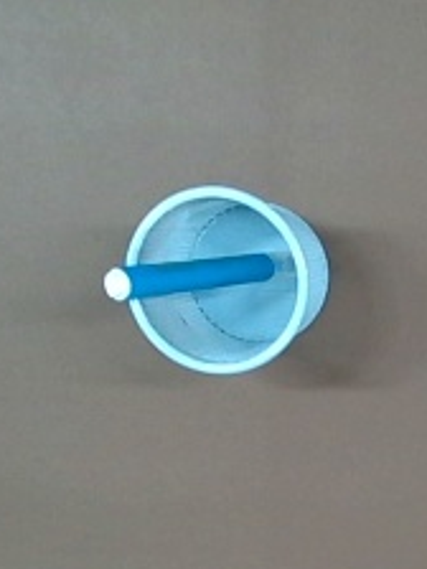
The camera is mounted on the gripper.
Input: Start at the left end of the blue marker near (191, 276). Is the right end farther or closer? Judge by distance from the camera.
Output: farther
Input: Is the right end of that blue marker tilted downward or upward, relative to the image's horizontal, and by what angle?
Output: 7 deg up
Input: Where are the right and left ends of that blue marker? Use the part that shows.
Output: (276, 266) and (104, 286)
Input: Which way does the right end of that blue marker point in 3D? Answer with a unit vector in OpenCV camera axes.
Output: [0.78, -0.12, 0.61]
